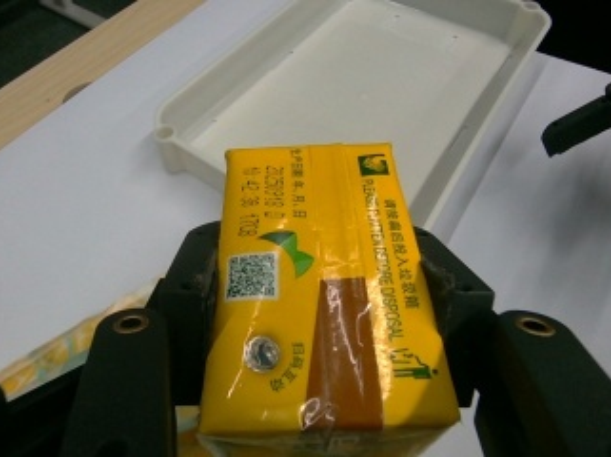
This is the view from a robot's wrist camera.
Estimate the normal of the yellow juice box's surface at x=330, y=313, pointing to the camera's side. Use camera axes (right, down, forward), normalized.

(0.09, -0.57, -0.81)

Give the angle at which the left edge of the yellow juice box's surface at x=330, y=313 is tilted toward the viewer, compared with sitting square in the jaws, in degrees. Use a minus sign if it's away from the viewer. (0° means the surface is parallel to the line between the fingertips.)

1

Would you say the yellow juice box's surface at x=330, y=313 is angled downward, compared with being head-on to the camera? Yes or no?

No.

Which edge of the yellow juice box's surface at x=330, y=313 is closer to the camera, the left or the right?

Left.

